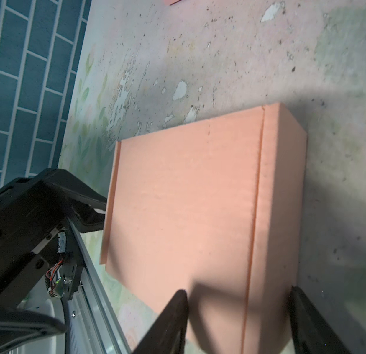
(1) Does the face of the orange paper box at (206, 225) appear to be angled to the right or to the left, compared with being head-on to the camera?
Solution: Left
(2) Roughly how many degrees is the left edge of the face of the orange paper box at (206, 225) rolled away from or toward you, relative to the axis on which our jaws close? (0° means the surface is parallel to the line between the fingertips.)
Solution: Away by 38°
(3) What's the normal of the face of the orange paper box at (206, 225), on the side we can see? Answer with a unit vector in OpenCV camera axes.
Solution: [-0.79, -0.15, -0.60]
